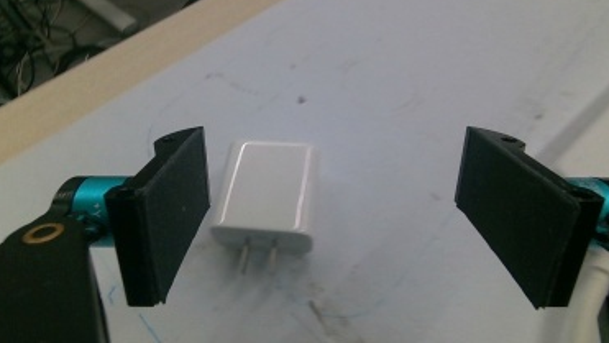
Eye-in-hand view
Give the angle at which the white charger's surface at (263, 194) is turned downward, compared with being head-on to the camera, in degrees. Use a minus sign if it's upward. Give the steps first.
Normal (right, down, forward): [-0.01, -0.53, -0.85]
Result: -29

